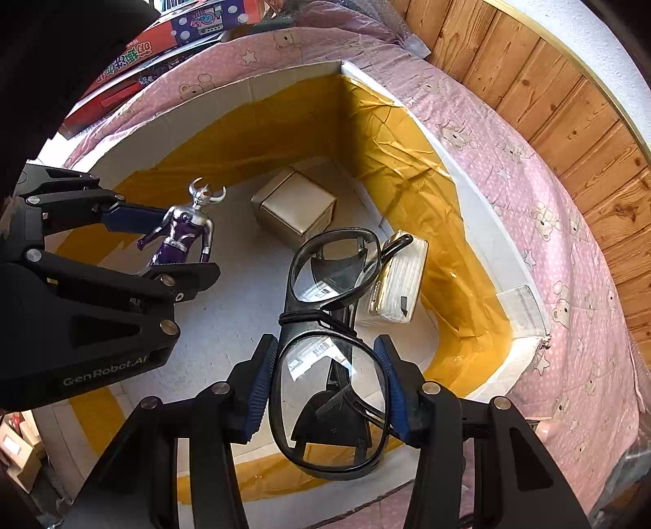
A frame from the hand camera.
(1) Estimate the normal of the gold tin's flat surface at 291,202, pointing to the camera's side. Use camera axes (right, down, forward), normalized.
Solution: [0.05, -0.28, -0.96]
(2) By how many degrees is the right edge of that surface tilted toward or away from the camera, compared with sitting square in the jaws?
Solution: 3 degrees away from the camera
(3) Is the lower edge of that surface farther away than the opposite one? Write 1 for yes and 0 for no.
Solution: 0
